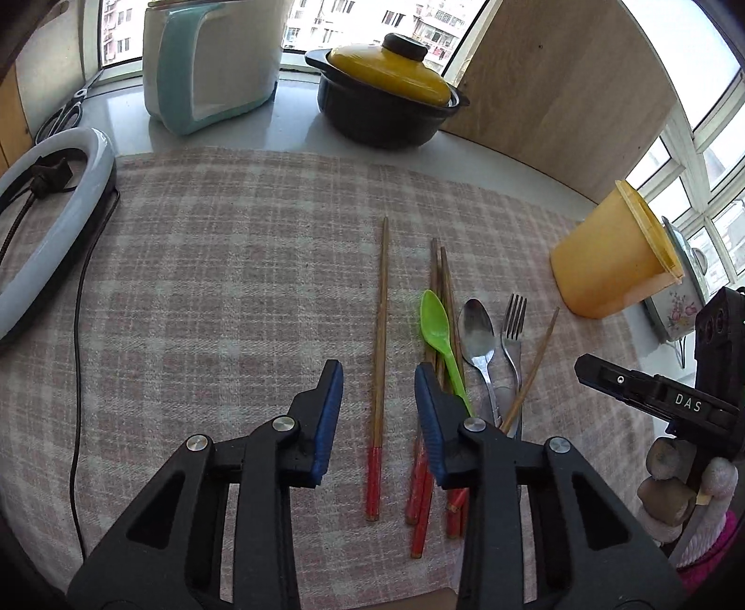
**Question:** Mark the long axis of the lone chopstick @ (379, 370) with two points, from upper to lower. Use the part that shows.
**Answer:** (385, 216) and (371, 521)

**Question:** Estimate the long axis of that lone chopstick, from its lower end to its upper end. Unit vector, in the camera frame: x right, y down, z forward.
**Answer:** x=0.05, y=-0.89, z=0.45

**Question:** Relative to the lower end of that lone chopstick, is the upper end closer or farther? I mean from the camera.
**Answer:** farther

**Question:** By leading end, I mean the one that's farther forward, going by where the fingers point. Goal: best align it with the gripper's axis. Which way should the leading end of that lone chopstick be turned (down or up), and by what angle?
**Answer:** turn it 46° down

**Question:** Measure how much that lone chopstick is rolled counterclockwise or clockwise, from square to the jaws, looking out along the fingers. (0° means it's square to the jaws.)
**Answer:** 4° clockwise

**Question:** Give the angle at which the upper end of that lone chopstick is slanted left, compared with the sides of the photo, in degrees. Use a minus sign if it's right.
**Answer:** -3

